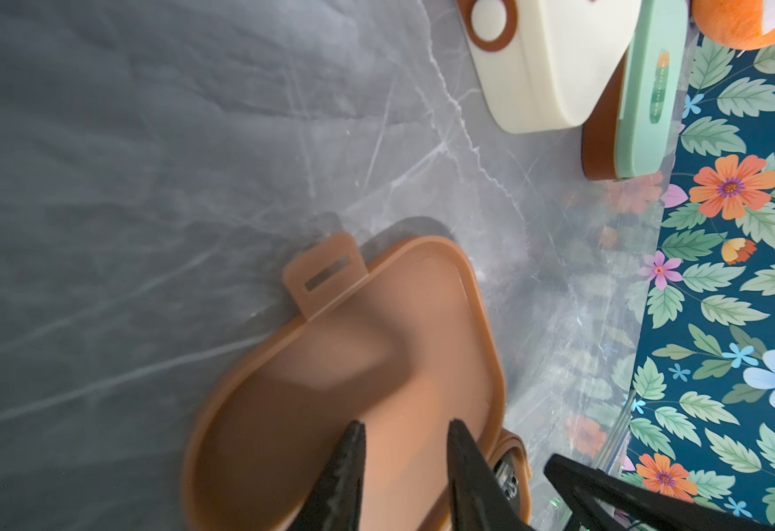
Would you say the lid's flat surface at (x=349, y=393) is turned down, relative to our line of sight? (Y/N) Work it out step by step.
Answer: Normal (right, down, forward): (0.61, 0.16, -0.78)
Result: Y
